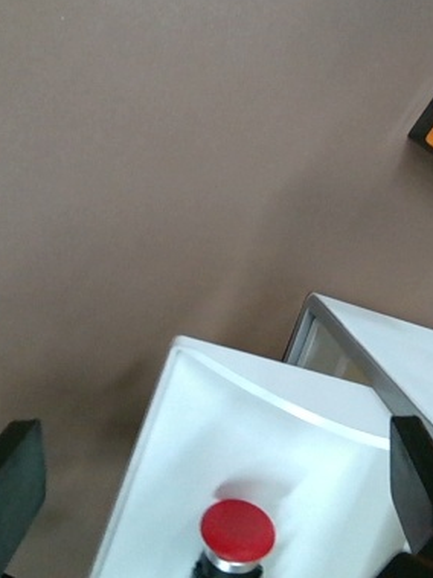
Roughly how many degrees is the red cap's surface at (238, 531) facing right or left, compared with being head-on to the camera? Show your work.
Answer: Normal (right, down, forward): [0.20, -0.71, -0.68]
Result: Right by 14 deg.
